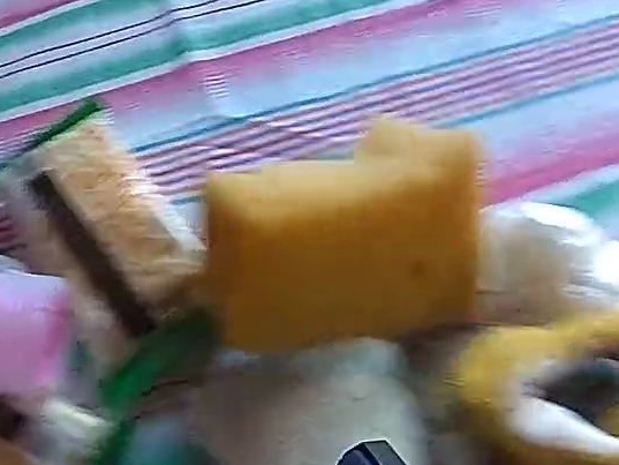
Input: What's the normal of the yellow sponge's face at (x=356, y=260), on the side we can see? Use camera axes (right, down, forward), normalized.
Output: (0.41, 0.27, -0.87)
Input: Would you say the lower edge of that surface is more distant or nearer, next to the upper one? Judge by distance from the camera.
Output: more distant
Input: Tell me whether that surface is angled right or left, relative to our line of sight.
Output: right
